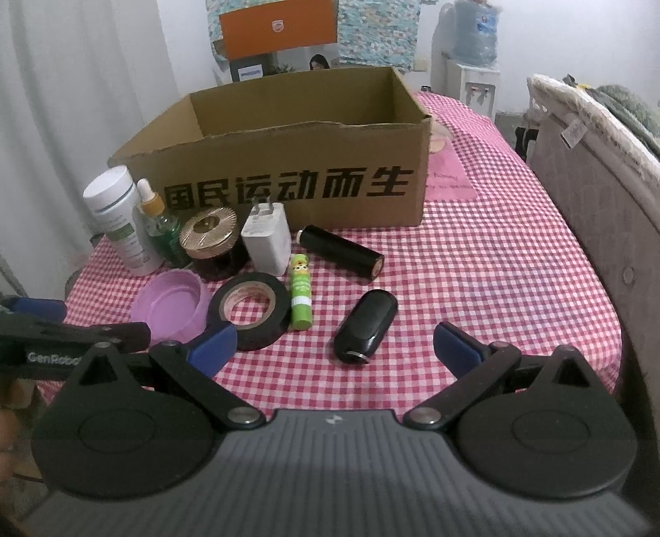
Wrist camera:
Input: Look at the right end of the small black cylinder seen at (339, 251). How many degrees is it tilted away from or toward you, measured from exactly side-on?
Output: toward by 27°
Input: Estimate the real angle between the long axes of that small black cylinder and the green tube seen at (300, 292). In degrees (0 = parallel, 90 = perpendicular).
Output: 48°
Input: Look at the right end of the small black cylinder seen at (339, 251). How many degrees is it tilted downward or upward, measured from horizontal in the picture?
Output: down by 26°
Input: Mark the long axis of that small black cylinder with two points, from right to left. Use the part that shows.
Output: (380, 271) and (298, 232)
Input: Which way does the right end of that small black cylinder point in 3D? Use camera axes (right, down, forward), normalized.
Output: [0.80, 0.41, -0.45]
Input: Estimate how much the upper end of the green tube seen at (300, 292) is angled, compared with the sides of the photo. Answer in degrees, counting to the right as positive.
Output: -2
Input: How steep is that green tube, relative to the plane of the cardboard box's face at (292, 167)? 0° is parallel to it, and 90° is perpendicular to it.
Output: 82°
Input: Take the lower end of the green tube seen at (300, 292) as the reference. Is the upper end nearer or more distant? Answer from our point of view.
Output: more distant
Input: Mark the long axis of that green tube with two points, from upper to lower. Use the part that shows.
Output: (299, 254) and (302, 330)
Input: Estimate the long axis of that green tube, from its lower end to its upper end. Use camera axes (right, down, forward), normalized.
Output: [-0.09, -0.76, 0.64]
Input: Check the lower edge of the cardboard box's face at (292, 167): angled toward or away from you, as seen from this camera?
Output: away
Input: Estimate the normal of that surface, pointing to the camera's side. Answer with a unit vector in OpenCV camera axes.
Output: [-0.05, 0.78, -0.63]
